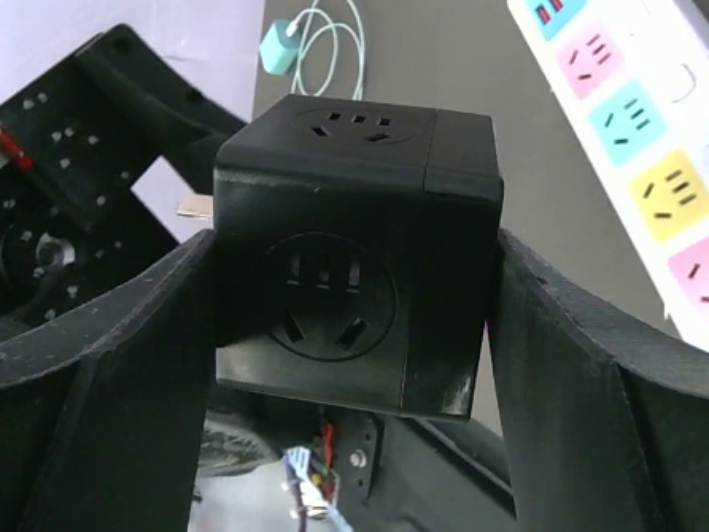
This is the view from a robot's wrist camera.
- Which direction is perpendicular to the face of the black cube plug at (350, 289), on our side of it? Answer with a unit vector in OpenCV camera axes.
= [-0.16, 0.42, -0.90]
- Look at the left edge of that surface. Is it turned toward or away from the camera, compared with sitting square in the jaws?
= Away.
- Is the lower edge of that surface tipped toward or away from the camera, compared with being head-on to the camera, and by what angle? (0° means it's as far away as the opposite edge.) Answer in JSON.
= {"direction": "away", "degrees": 27}
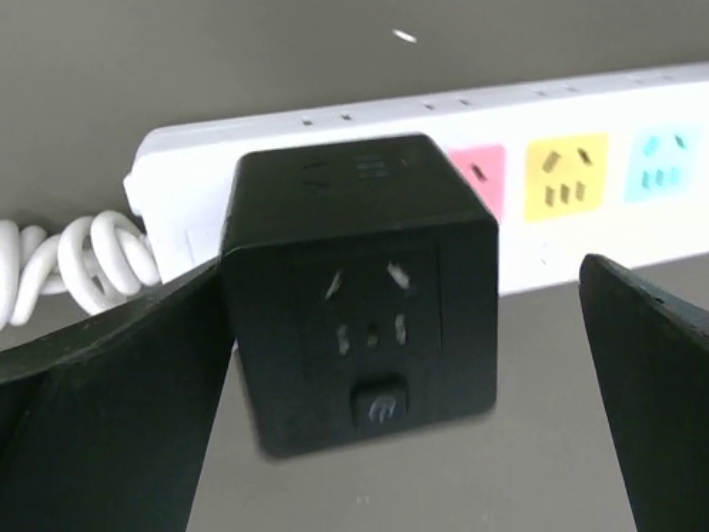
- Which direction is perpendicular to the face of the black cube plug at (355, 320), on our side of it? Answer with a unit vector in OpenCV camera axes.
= [0.15, 0.53, -0.84]
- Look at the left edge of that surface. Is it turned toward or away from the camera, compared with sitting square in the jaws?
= Toward.
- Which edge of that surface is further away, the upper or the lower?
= The lower edge.
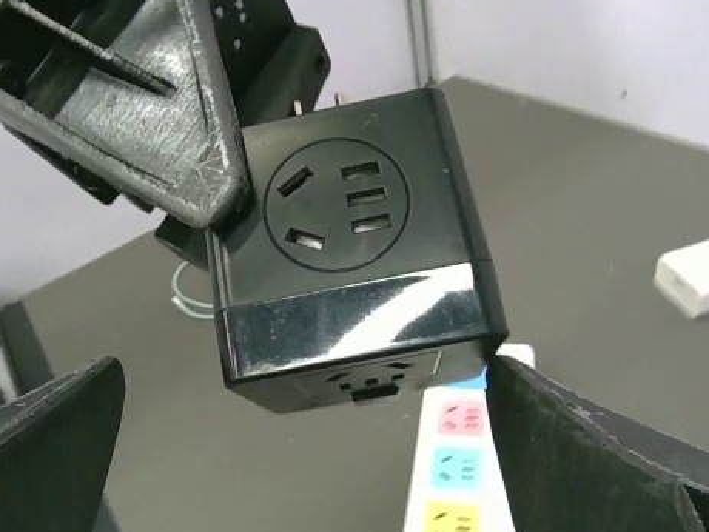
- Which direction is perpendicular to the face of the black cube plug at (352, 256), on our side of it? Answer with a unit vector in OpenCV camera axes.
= [-0.07, -0.31, -0.95]
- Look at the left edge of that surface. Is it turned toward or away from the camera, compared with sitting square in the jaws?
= Away.
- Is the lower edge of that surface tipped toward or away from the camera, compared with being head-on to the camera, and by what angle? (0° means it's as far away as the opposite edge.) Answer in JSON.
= {"direction": "toward", "degrees": 19}
